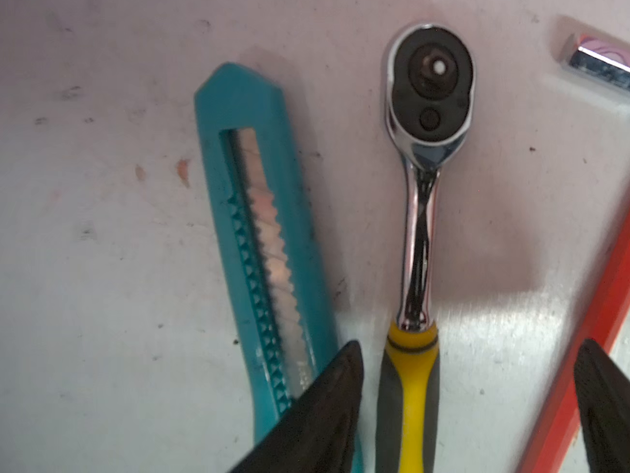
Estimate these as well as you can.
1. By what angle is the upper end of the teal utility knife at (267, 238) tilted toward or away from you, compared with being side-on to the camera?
toward by 16°
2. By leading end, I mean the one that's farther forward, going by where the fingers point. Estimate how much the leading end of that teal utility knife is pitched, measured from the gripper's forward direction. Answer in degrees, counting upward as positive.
73
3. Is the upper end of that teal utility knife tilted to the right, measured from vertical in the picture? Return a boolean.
false
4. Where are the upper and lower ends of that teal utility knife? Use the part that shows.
(231, 63) and (304, 418)
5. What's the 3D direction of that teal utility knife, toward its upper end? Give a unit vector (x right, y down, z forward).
(-0.20, -0.95, -0.25)
